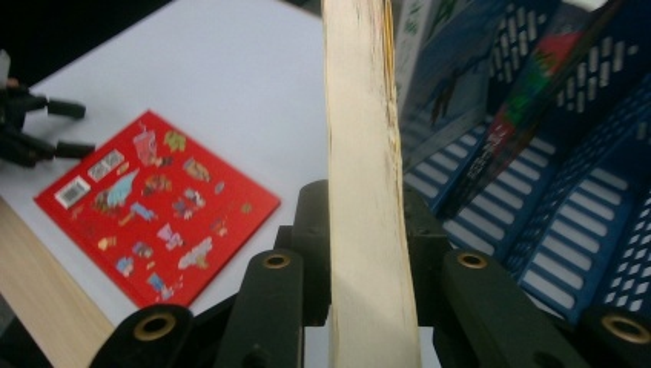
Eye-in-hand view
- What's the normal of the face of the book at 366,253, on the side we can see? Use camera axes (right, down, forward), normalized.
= (-0.04, -0.34, -0.94)
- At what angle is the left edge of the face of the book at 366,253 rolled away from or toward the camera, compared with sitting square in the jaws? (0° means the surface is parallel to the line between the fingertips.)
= away from the camera by 3°
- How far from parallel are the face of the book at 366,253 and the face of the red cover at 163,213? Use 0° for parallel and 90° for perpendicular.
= 9°
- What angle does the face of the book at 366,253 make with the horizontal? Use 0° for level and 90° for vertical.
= 12°
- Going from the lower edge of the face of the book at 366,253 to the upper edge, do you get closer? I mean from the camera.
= no
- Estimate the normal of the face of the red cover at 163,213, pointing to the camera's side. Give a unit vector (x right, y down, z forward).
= (-0.05, -0.48, -0.87)
